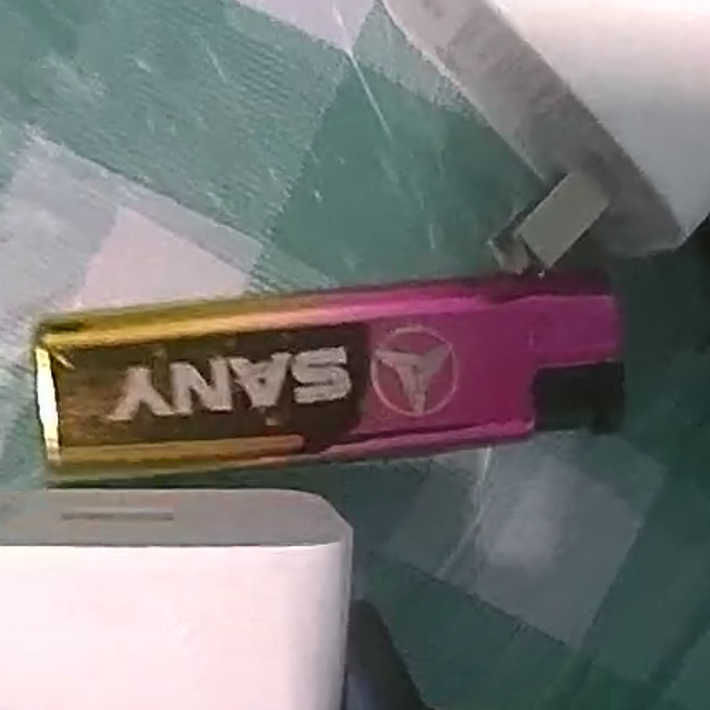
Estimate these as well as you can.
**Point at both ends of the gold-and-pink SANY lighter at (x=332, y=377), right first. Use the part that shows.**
(x=623, y=345) and (x=38, y=408)

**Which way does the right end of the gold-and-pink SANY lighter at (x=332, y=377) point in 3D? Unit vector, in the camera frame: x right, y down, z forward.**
[0.99, -0.11, 0.13]

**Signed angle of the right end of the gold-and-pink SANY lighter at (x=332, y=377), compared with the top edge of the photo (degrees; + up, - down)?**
6

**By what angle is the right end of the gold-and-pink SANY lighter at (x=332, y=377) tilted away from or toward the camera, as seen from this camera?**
7° away

